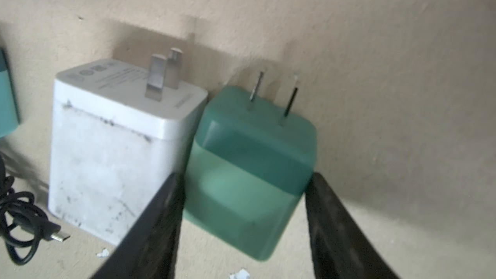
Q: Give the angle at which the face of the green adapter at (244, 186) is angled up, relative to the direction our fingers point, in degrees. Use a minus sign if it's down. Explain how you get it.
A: Normal (right, down, forward): x=-0.16, y=0.44, z=-0.88
Fingers: x=-0.02, y=-0.72, z=0.70
Result: 19
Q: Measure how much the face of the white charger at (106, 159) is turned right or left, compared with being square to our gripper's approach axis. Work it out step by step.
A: Normal (right, down, forward): x=-0.23, y=0.47, z=-0.85
Fingers: x=-0.02, y=-0.72, z=0.70
Result: 15° left.
